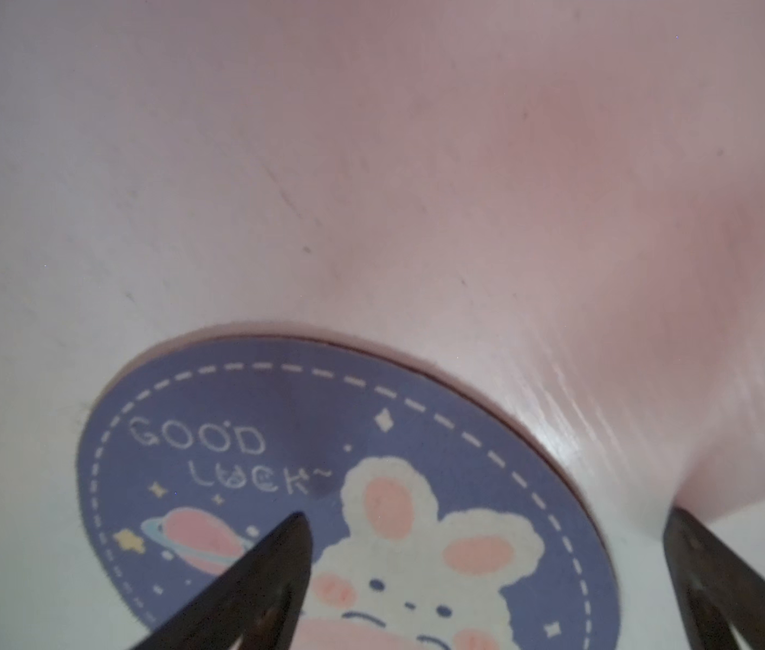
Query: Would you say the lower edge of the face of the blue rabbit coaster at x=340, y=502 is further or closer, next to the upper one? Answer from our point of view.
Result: Further.
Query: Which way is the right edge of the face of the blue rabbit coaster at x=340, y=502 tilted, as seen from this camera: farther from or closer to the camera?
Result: Closer.
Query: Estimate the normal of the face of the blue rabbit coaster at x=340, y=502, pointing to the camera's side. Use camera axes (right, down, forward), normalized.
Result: [-0.39, 0.38, -0.84]
